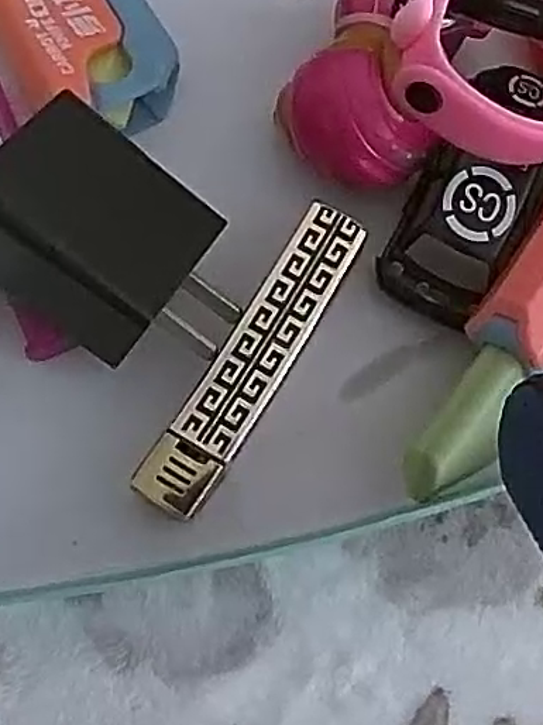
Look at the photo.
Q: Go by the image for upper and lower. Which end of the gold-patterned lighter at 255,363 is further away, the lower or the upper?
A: the upper end
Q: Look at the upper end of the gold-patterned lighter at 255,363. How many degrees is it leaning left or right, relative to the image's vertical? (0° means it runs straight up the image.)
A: right by 32°
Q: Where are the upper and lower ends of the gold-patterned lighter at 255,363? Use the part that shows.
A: 344,212 and 159,511
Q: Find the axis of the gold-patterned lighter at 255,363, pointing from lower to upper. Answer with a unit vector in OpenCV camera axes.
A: (0.51, -0.85, 0.17)
